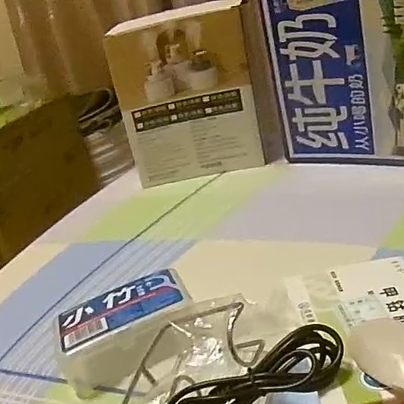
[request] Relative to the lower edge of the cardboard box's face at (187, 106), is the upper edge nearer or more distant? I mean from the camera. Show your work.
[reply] Normal (right, down, forward): [-0.13, 0.39, -0.91]
Result: Nearer.
